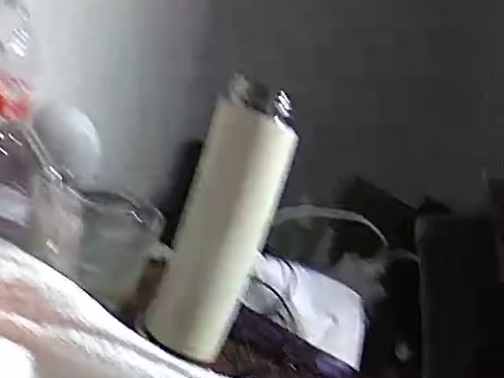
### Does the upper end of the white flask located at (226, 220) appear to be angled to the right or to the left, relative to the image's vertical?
To the right

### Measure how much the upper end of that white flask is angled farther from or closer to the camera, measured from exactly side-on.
Closer to the camera by 7 degrees

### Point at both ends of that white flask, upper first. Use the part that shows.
(262, 83) and (179, 353)

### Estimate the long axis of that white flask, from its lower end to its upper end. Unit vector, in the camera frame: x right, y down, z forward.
x=0.33, y=-0.94, z=-0.07

